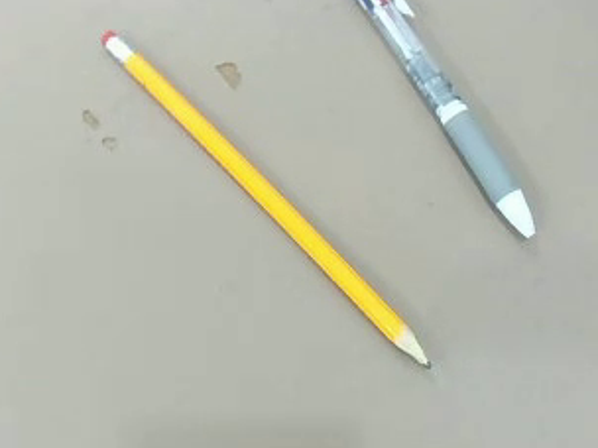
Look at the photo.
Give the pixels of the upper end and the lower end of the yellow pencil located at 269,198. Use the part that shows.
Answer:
104,35 and 429,365
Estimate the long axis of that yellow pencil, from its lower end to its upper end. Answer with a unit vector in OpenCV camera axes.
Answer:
x=-0.67, y=-0.69, z=0.27
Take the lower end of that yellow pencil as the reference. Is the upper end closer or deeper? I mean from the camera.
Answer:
deeper
